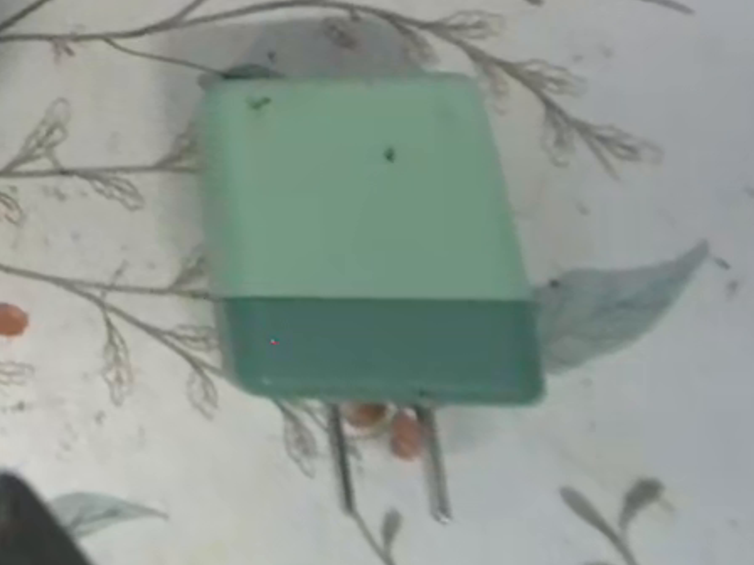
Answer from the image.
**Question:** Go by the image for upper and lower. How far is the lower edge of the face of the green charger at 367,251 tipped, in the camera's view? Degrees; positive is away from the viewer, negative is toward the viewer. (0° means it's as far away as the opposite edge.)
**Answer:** -4

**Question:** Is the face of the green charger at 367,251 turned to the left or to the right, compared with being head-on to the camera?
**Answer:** right

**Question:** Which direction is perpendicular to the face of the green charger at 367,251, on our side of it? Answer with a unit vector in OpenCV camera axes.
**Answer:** (0.19, -0.04, -0.98)

